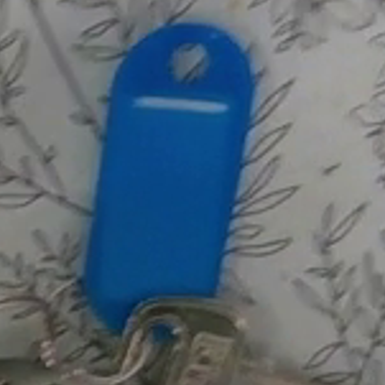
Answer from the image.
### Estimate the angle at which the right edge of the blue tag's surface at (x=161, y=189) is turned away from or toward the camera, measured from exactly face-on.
11° away.

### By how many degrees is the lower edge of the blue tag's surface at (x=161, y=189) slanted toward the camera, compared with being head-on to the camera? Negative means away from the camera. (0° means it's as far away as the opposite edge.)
-5

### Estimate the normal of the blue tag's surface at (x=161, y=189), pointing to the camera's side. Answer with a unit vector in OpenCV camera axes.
x=0.22, y=0.09, z=-0.97

